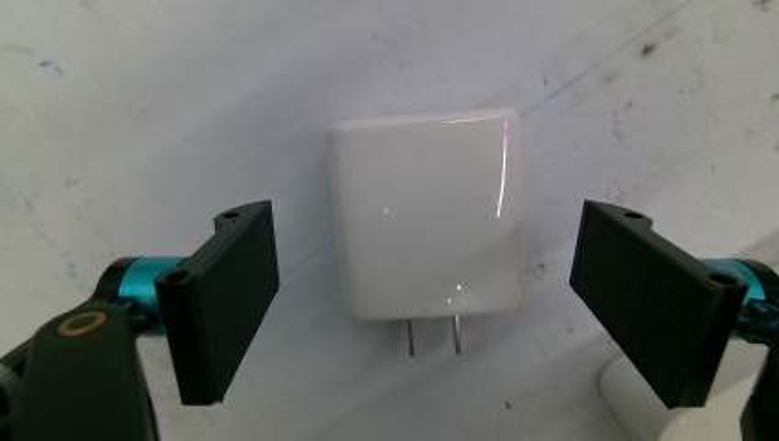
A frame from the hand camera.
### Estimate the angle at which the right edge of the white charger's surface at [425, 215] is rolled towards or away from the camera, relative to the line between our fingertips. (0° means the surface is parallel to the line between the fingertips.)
Towards by 2°

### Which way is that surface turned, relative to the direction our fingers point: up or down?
Up

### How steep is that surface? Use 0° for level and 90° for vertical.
1°

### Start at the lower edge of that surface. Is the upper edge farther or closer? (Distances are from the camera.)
Closer

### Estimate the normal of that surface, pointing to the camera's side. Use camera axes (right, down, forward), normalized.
[-0.04, 0.16, -0.99]

